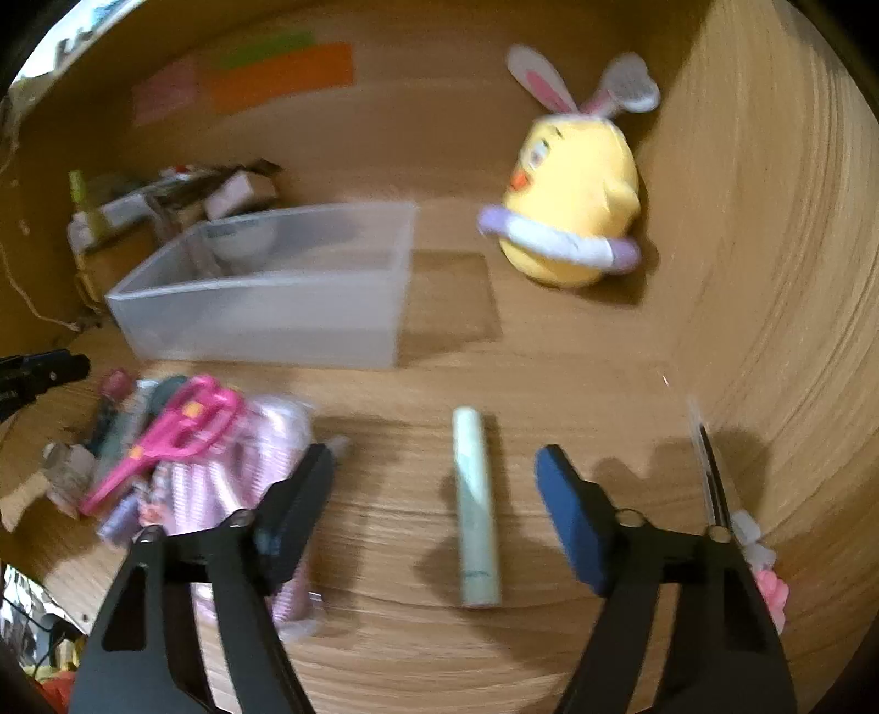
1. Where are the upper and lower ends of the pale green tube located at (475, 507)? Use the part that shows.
(467, 406) and (481, 607)
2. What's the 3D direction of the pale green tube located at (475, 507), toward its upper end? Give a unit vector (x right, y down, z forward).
x=-0.01, y=-0.64, z=0.76
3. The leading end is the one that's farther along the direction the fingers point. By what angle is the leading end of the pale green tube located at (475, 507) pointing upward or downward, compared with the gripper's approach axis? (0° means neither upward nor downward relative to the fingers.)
Up by 27 deg.
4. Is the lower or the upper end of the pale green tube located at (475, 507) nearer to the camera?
Lower.
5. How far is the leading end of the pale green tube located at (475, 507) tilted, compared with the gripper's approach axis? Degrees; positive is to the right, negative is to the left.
0
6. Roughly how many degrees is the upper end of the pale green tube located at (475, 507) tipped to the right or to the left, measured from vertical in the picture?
Left by 4 deg.
